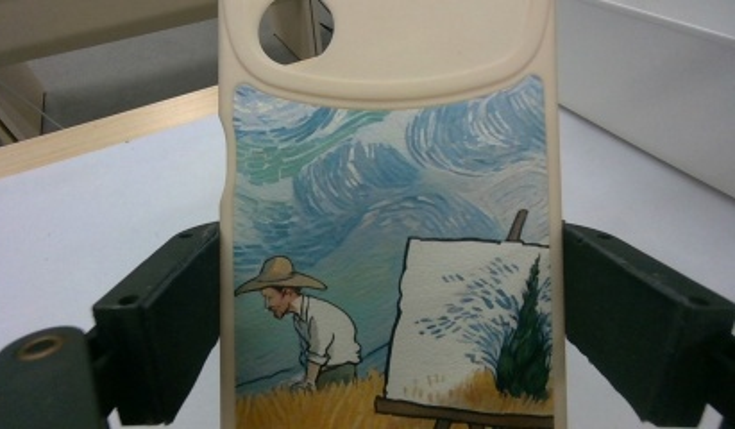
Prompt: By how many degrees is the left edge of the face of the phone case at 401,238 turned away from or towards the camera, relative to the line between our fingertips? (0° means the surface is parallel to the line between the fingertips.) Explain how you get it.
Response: Normal (right, down, forward): x=0.05, y=-0.02, z=-1.00
Line between the fingertips: x=1.00, y=0.00, z=0.03
Result: towards the camera by 1°

